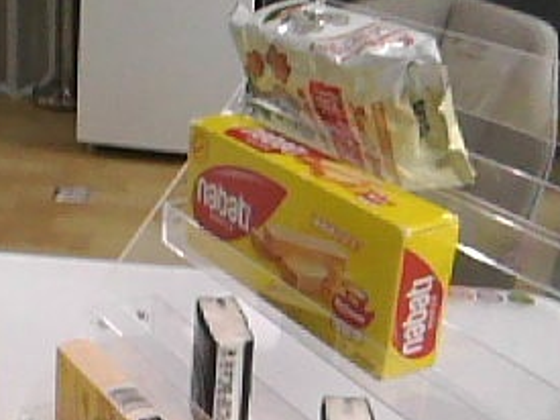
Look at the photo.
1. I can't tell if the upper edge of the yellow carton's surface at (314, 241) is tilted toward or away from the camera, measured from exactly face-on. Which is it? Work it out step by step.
Normal (right, down, forward): x=-0.78, y=0.19, z=-0.60
Result: toward the camera
